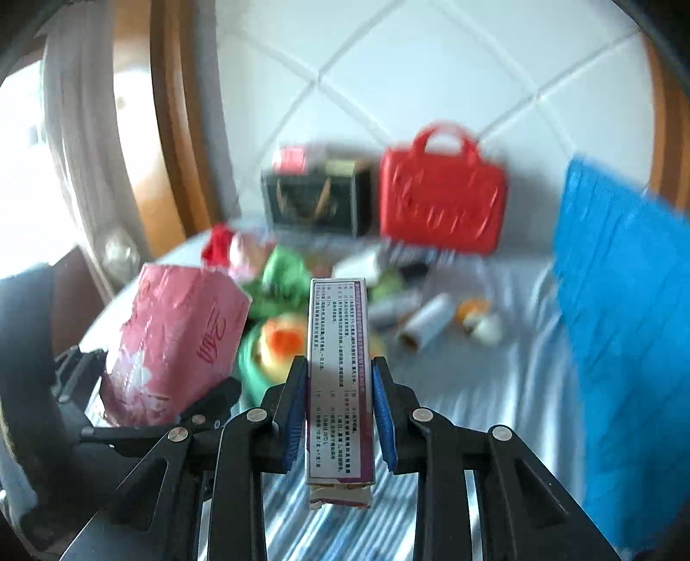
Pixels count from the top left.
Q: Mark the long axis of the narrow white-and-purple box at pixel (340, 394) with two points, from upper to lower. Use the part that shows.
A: (341, 277) and (339, 509)
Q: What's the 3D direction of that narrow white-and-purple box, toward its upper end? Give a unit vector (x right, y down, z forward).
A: x=0.00, y=-0.84, z=0.55
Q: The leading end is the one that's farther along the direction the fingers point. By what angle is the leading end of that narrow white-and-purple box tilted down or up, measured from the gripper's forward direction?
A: 45 deg up
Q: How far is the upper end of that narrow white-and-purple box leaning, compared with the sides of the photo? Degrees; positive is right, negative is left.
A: 1
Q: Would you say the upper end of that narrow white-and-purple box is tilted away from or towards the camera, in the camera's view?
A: away from the camera
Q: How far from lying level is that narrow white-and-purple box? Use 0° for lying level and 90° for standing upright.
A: 21 deg
